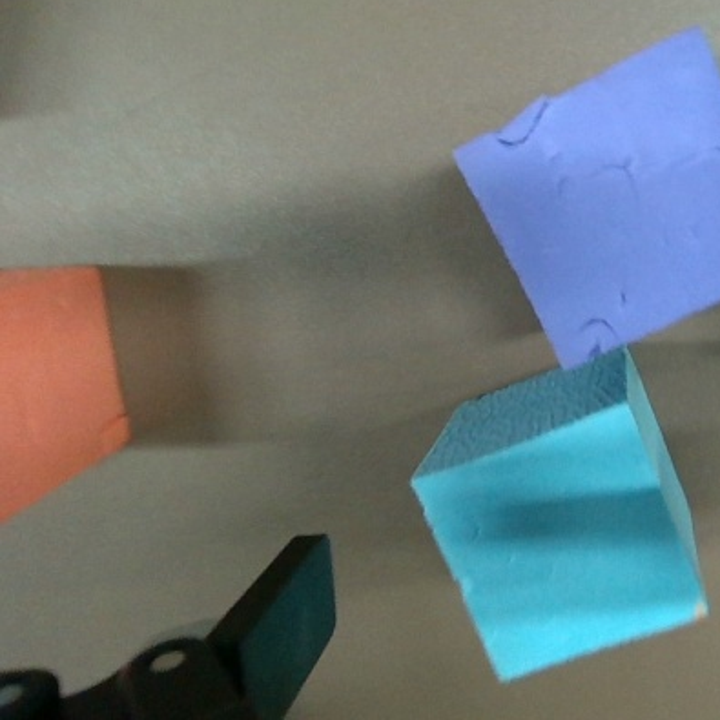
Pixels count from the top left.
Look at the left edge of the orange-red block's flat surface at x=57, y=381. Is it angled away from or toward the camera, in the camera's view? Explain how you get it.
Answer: Normal (right, down, forward): (0.94, -0.05, -0.34)
Result: Toward.
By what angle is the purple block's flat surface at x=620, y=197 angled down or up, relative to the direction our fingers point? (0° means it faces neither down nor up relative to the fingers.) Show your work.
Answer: Normal (right, down, forward): (-0.34, 0.28, -0.90)
Fingers: (0.29, -0.21, 0.93)
Result: 4 degrees down.
